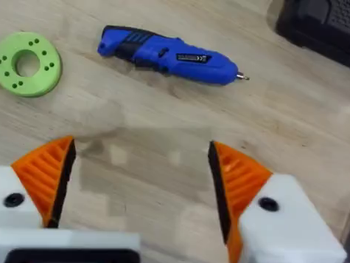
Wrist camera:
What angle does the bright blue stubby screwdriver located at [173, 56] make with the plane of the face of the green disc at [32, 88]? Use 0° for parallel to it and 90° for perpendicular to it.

3°

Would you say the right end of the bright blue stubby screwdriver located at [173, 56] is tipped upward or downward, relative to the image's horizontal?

Downward

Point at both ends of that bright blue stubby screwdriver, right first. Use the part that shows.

[248, 79] and [101, 34]

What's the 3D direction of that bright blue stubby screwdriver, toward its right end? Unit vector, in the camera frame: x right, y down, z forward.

[0.94, 0.27, 0.21]

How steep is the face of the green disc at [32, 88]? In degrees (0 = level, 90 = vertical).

0°

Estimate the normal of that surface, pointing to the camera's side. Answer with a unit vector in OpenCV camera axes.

[0.28, -0.03, -0.96]

